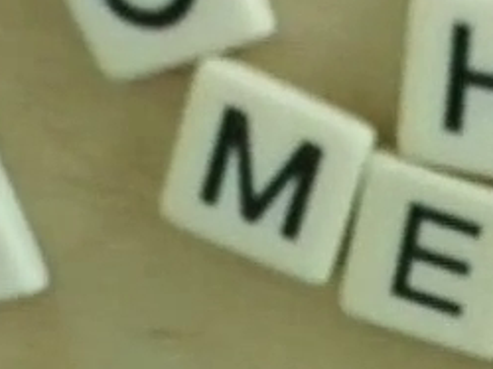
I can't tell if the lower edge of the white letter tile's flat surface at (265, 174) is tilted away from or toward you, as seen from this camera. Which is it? away
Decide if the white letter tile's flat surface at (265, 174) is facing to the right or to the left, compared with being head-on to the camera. left
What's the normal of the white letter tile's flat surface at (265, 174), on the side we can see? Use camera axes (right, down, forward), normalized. [-0.34, 0.24, -0.91]
